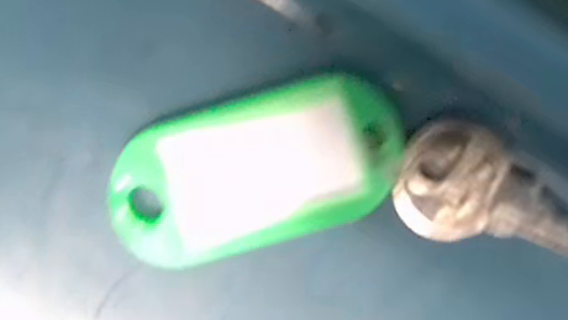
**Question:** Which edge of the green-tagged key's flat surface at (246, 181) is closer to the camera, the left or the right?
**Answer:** the right edge

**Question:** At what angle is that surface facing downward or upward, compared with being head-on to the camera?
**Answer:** downward by 16 degrees

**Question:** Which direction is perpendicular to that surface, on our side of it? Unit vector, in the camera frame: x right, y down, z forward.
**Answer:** (-0.12, 0.25, -0.96)

